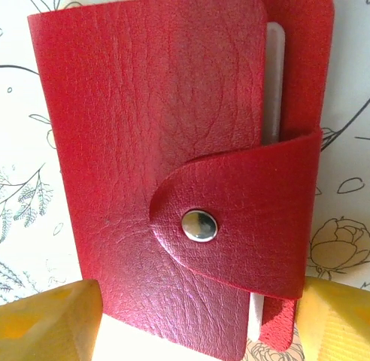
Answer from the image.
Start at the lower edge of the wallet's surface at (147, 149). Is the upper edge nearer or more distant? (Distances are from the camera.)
Nearer.
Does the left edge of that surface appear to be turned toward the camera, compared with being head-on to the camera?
Nope.
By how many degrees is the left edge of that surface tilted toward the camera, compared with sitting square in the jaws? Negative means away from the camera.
-23
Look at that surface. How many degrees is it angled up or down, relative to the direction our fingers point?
Up by 2°.
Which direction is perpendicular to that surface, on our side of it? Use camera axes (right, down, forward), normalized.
x=-0.40, y=0.37, z=-0.84
